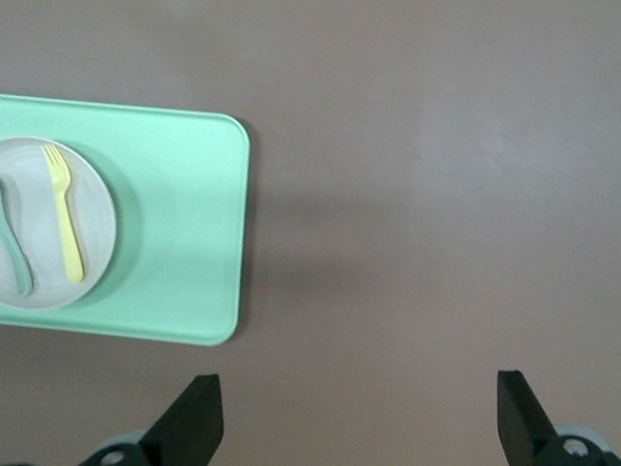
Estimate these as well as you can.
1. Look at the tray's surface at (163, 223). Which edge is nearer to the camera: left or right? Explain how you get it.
Normal (right, down, forward): x=-0.20, y=0.12, z=-0.97
Result: The right edge.
